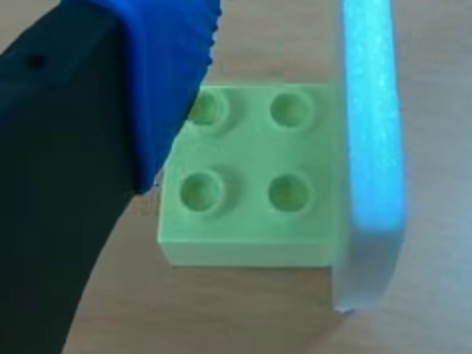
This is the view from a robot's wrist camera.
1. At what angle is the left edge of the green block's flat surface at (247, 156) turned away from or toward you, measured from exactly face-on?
Away from me by 6°.
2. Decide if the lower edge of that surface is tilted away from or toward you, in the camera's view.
Toward me.
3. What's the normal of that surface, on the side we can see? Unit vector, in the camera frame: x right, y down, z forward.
[-0.11, -0.27, -0.96]
